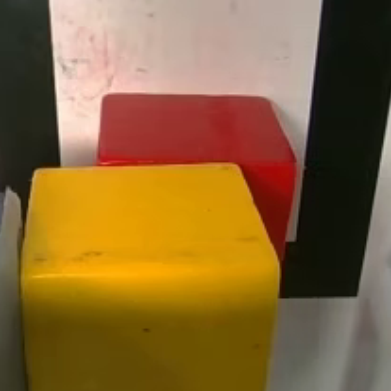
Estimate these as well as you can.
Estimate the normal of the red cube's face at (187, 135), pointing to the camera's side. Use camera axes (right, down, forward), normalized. x=0.08, y=-0.88, z=-0.47
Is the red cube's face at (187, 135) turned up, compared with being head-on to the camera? yes
